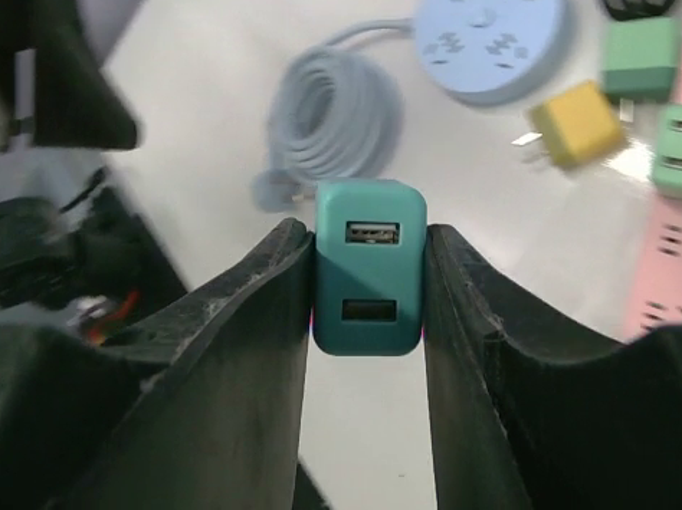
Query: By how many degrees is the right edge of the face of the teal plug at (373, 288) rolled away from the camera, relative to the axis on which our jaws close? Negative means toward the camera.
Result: 2
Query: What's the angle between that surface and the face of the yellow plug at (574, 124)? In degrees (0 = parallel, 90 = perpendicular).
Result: 36 deg
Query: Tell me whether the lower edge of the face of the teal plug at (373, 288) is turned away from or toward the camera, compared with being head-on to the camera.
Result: away from the camera
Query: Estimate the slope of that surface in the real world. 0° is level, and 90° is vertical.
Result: 37 deg
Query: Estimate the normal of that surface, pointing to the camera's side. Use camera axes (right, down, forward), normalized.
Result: x=-0.03, y=0.16, z=-0.99
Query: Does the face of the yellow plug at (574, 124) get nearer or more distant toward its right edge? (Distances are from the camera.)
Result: nearer
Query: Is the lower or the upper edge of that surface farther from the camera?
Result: the upper edge
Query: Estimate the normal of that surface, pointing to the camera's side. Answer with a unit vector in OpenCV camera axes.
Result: x=-0.57, y=-0.08, z=-0.82
